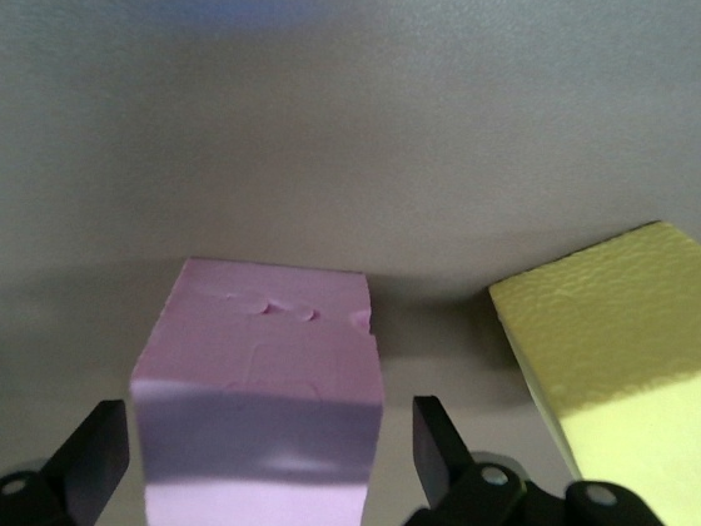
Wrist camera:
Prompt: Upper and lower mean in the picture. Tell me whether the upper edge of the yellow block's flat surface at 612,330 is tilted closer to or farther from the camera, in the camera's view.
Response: Farther.

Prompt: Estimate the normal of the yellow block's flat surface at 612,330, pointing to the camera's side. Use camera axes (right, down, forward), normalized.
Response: (-0.39, -0.73, -0.56)

